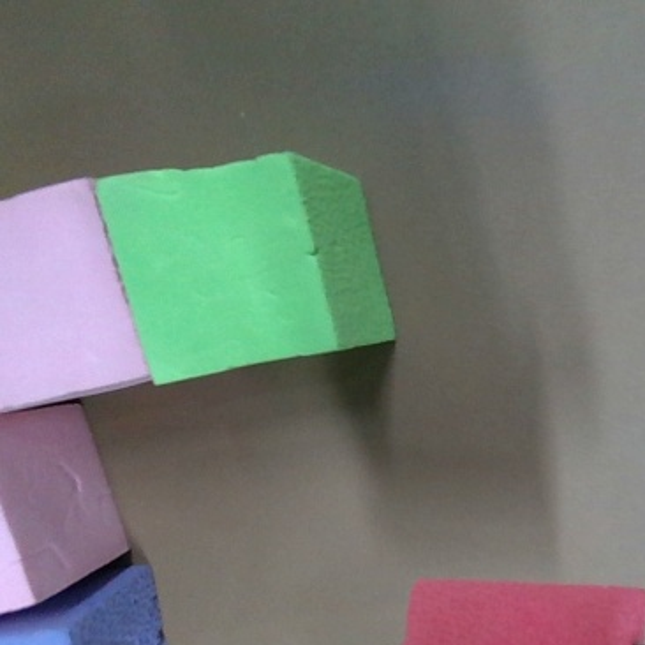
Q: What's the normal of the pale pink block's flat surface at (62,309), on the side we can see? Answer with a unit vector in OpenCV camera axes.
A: (-0.37, 0.03, -0.93)
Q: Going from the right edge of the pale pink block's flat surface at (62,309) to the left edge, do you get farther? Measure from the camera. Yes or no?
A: yes
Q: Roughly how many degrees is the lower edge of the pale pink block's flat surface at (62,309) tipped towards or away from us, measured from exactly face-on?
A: 2 degrees away
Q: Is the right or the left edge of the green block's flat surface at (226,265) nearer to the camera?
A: right
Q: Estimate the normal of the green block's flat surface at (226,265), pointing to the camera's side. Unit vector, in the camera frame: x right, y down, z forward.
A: (-0.36, 0.01, -0.93)
